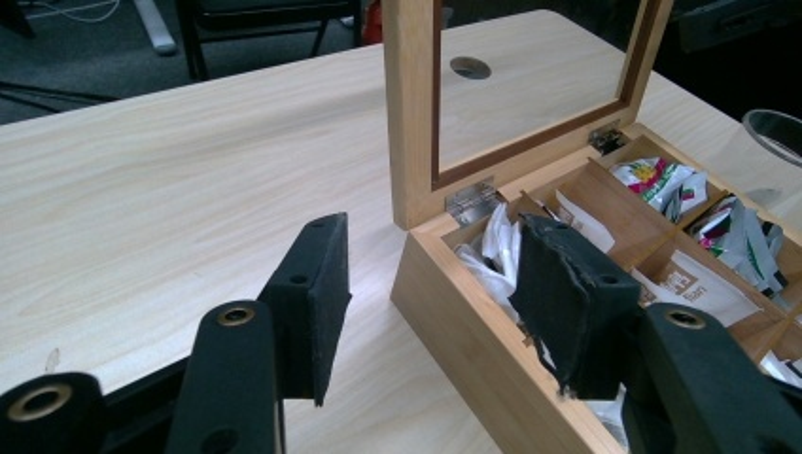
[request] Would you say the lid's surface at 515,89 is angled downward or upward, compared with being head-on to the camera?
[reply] Down.
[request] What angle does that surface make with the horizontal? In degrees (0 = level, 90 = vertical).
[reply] 70 deg.
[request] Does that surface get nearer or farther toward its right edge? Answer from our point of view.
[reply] Farther.
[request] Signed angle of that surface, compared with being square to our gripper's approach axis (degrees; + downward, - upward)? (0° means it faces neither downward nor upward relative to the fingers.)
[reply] 16
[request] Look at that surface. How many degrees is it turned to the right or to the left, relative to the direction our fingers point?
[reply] 38 deg right.
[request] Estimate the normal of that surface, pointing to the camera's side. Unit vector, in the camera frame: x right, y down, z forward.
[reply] [0.60, 0.44, -0.67]
